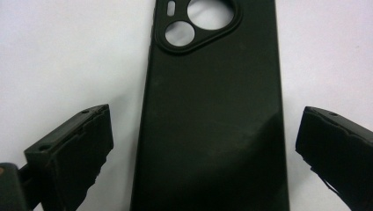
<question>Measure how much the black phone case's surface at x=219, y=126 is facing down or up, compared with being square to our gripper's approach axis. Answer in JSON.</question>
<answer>{"direction": "up", "degrees": 29}</answer>
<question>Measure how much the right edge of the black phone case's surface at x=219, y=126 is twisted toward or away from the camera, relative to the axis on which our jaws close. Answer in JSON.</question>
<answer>{"direction": "toward", "degrees": 2}</answer>
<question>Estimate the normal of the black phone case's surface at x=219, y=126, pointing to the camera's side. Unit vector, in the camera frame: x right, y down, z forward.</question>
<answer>x=-0.04, y=-0.20, z=-0.98</answer>
